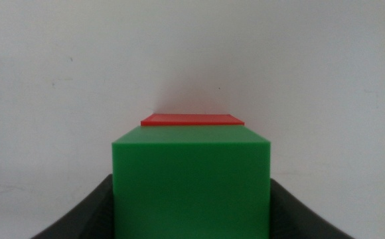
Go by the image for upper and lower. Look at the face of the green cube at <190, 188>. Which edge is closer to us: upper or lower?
upper
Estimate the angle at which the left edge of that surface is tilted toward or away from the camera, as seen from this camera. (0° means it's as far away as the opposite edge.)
toward by 3°
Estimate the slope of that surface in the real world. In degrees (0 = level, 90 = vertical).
1°
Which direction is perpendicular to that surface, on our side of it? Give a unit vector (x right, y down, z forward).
(0.06, 0.08, -1.00)
